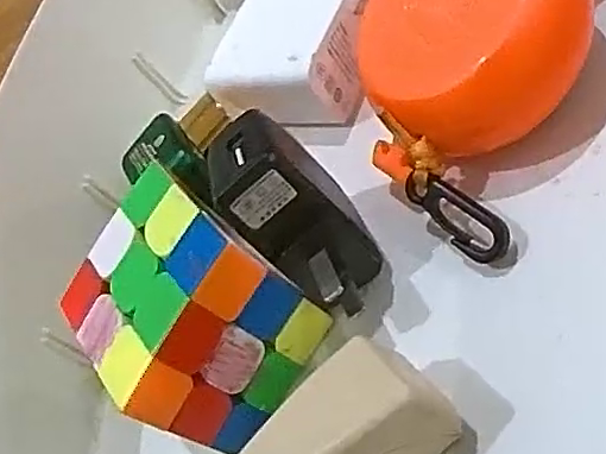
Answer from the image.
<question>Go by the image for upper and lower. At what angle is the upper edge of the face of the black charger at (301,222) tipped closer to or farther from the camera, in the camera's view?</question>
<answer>closer by 36 degrees</answer>
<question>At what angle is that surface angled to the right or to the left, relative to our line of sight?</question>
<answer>right by 11 degrees</answer>
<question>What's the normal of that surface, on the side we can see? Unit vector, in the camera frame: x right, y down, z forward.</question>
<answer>(0.16, 0.59, -0.79)</answer>
